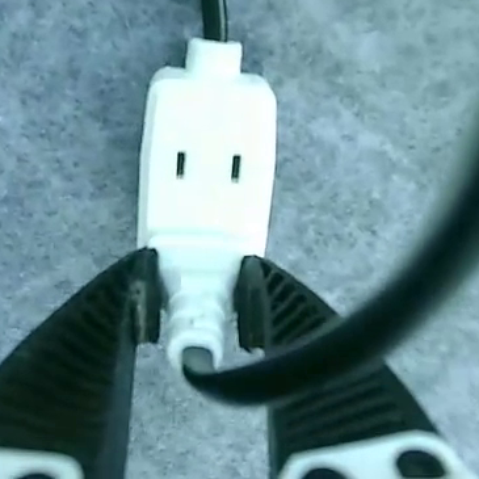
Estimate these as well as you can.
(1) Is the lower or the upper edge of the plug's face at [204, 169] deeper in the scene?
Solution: lower
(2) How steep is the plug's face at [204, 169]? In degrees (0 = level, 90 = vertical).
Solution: 2 degrees
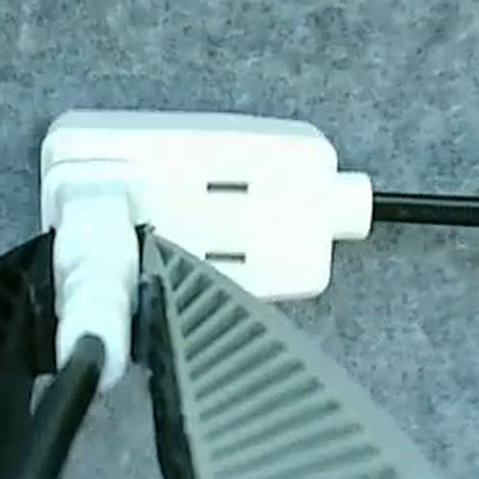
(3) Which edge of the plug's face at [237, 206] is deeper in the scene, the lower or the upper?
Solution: lower
